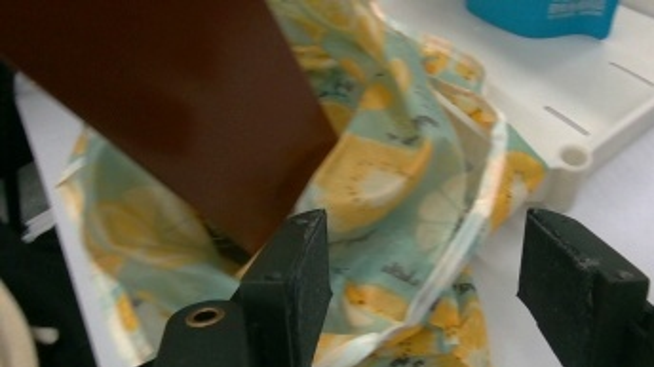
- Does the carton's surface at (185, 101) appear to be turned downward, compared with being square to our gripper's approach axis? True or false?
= True
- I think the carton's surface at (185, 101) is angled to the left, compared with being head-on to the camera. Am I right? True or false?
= False
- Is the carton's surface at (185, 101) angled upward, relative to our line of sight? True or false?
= False
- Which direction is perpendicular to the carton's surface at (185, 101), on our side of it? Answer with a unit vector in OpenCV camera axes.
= [0.50, 0.48, -0.72]
